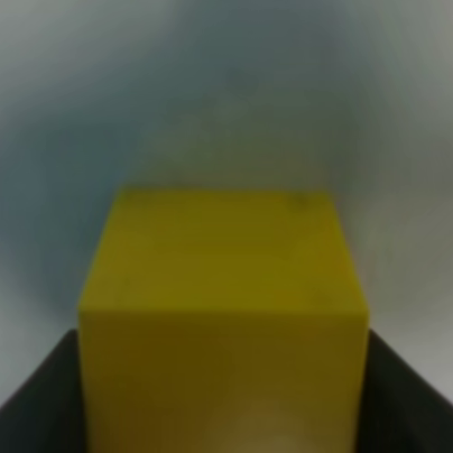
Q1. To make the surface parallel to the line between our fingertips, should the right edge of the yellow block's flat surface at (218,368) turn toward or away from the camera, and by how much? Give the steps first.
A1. Normal (right, down, forward): (0.03, 0.34, -0.94)
Line between the fingertips: (1.00, -0.01, 0.03)
Result: 0°

